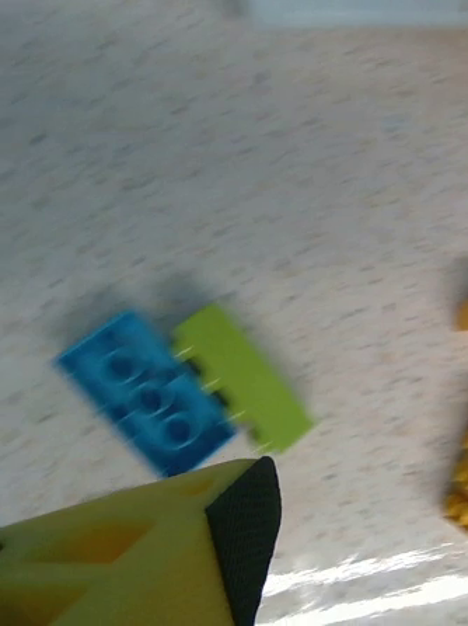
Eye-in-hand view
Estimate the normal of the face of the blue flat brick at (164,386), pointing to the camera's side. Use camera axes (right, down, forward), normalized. [-0.02, -0.07, -1.00]
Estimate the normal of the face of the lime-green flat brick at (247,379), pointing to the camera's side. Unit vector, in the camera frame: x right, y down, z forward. [0.01, -0.07, -1.00]
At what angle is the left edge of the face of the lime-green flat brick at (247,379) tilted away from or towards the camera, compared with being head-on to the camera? towards by 2 degrees
